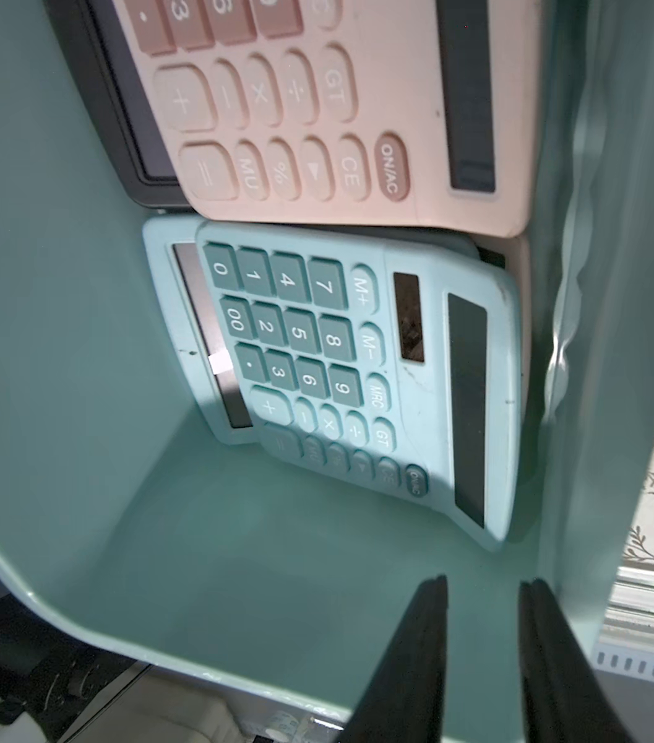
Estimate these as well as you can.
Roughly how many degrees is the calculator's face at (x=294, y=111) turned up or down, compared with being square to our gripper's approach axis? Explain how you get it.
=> Normal (right, down, forward): [-0.60, 0.49, -0.64]
Fingers: [0.33, -0.46, 0.83]
Result: Down by 4°
